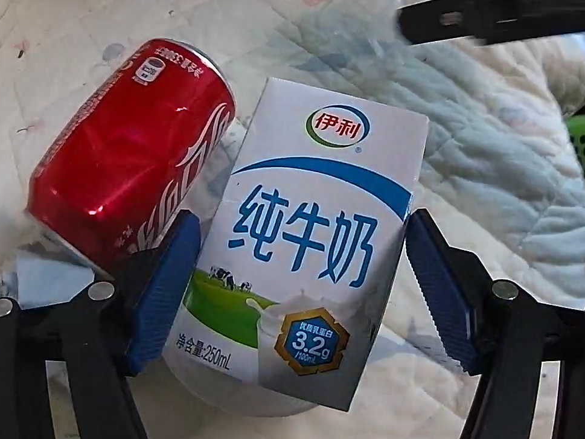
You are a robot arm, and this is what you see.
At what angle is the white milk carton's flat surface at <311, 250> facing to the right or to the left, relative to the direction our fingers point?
5° left
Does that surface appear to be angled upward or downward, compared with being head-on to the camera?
up
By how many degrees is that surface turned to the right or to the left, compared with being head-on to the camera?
1° left
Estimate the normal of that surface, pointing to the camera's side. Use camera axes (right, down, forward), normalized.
(-0.07, -0.22, -0.97)
